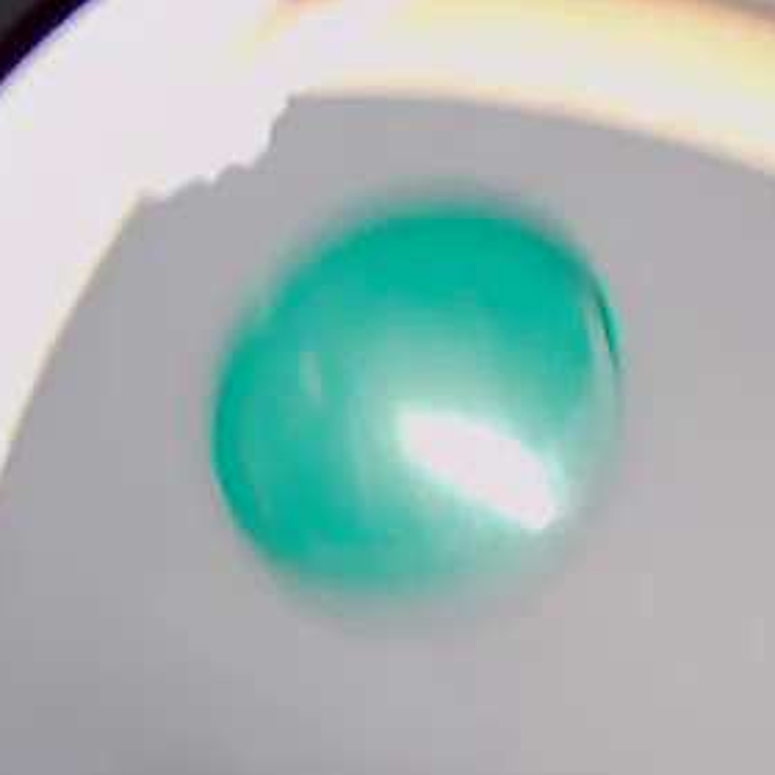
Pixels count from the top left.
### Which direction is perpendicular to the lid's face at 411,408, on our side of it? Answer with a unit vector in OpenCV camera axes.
[-0.25, -0.39, -0.89]

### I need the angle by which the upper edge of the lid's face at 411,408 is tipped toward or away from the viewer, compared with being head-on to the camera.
Away from the viewer by 22 degrees

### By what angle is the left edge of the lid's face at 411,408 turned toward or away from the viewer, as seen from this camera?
Away from the viewer by 14 degrees

